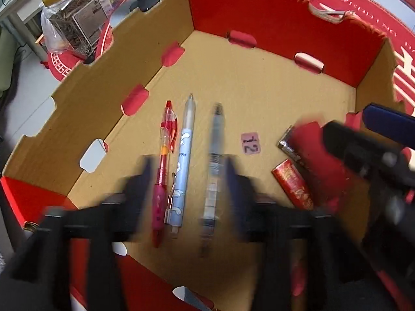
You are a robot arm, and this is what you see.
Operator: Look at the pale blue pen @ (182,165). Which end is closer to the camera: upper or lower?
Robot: Lower
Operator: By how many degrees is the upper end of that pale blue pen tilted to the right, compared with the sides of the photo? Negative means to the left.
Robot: 8
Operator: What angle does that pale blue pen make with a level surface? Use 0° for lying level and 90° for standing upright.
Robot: 1°
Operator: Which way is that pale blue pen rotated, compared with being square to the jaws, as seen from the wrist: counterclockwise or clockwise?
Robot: CW
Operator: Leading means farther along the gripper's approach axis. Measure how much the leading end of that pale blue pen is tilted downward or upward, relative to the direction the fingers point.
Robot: Up by 46°
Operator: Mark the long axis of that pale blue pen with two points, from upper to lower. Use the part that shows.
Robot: (192,94) and (173,235)
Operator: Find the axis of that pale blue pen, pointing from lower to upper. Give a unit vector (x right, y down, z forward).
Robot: (0.08, -0.95, 0.29)
